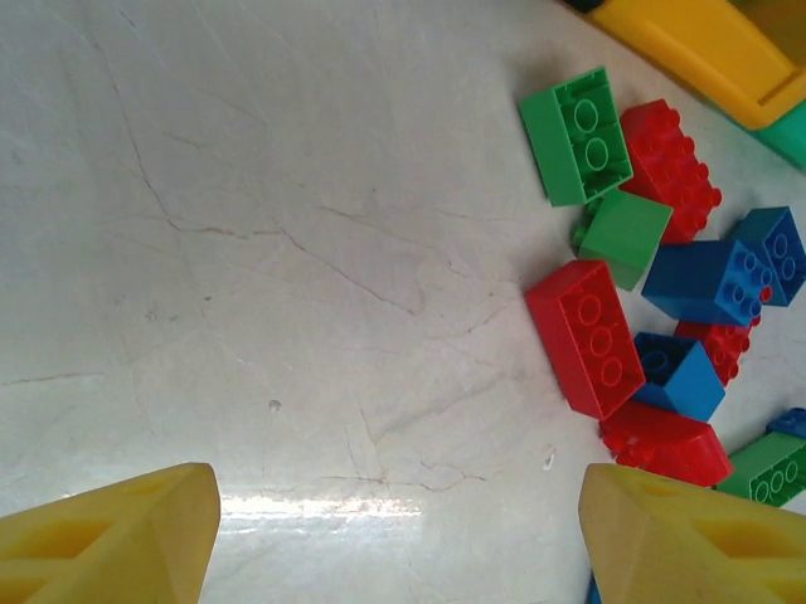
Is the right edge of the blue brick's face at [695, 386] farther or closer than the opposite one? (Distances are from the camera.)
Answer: Farther
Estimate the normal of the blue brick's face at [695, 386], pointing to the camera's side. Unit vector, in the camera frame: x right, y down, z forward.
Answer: x=0.45, y=0.07, z=-0.89
